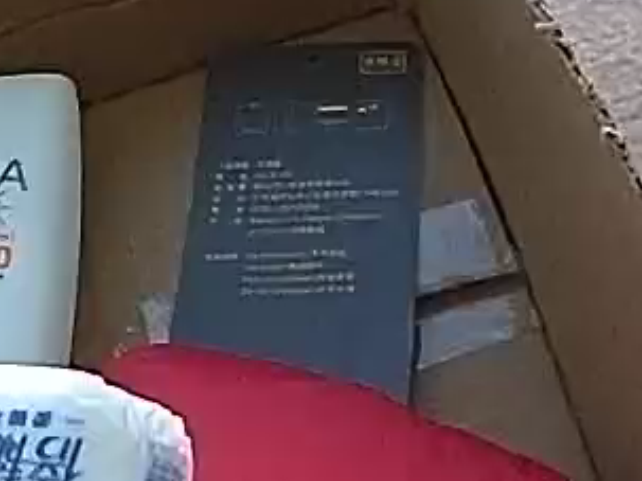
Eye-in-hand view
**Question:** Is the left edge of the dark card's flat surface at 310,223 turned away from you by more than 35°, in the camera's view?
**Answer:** No

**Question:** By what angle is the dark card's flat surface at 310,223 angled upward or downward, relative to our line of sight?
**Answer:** Upward by 35°

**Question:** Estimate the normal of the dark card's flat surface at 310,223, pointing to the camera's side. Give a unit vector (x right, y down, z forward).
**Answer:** [-0.19, -0.56, -0.81]

